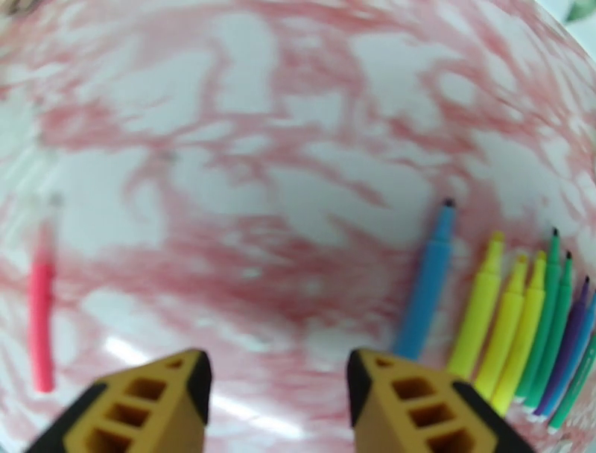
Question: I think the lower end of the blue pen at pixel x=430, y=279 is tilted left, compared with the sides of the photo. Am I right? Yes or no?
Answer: yes

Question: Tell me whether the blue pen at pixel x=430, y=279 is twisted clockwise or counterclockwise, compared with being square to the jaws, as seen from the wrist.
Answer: clockwise

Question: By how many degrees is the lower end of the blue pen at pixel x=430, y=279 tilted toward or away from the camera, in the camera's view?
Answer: toward by 5 degrees

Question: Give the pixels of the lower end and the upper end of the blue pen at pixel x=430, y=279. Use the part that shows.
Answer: x=404, y=357 and x=449, y=198

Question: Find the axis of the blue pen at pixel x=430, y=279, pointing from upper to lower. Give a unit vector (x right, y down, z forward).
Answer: x=-0.31, y=0.94, z=-0.12

